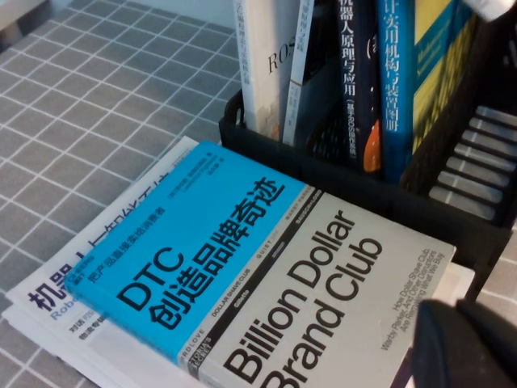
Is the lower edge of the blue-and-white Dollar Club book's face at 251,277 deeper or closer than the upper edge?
Closer

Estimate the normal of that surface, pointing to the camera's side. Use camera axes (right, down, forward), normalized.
x=-0.05, y=-0.64, z=-0.77

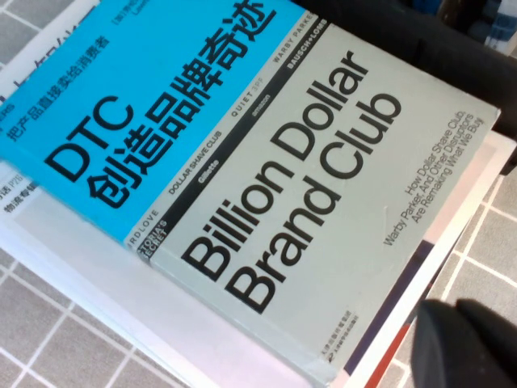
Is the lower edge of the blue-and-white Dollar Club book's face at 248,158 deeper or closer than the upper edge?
Closer

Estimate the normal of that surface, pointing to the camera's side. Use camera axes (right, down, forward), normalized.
x=-0.03, y=-0.35, z=-0.93

